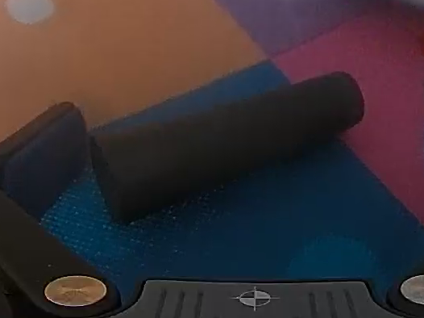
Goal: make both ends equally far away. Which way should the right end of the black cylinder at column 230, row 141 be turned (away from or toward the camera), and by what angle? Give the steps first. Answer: Ends: right column 360, row 91; left column 99, row 186
Axis, left to right (right, down, forward): (0.86, -0.32, 0.40)
Result: turn it toward the camera by 27 deg
